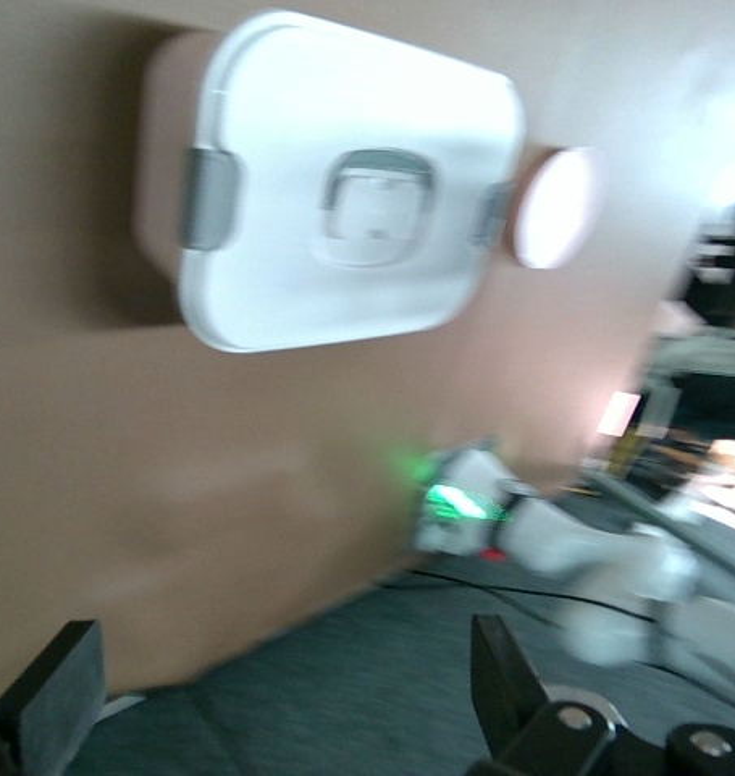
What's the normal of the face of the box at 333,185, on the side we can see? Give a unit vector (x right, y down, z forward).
[0.67, 0.44, -0.59]

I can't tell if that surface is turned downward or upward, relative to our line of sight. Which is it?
down

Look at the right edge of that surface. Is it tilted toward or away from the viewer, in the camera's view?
away

